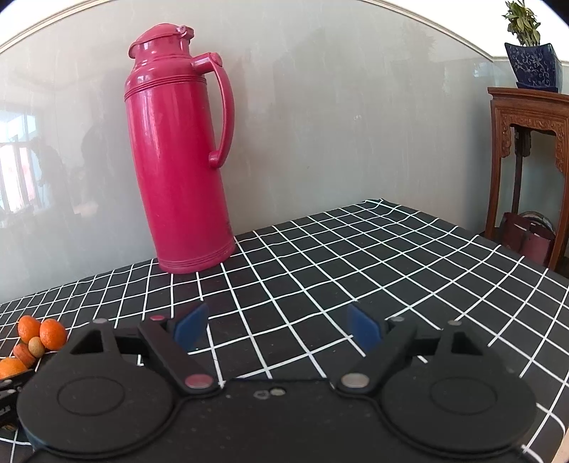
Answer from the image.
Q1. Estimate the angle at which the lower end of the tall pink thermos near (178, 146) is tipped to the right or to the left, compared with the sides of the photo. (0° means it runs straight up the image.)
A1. to the right by 6°

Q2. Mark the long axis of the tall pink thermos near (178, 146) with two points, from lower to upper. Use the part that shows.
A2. (199, 271) and (171, 22)

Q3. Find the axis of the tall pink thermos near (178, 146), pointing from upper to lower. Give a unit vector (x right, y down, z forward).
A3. [0.08, 0.95, 0.31]

